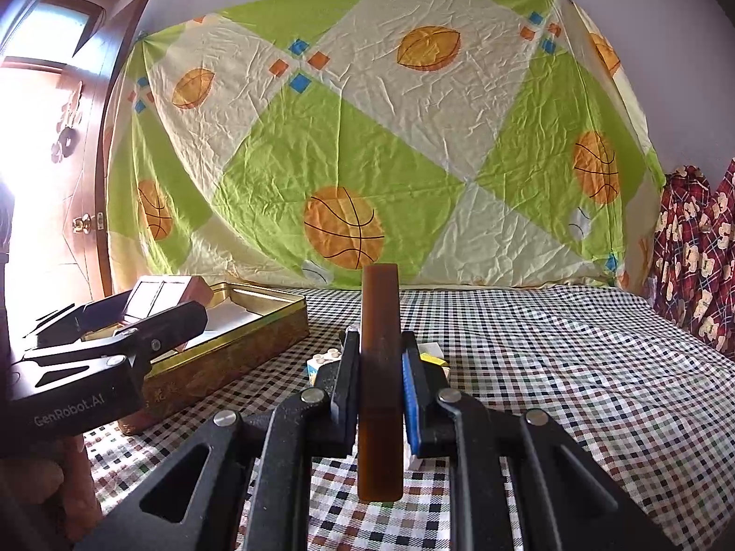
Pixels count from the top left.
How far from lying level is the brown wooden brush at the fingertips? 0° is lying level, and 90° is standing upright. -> 43°
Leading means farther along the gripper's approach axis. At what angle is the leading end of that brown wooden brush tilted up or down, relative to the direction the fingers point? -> 39° up
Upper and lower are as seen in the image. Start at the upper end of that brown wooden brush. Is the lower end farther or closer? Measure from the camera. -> Closer
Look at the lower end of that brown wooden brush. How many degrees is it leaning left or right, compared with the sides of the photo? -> 0°
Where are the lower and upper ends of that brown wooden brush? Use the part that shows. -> (380, 501) and (380, 264)
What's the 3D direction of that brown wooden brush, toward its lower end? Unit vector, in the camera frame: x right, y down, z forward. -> [-0.02, 0.82, -0.57]
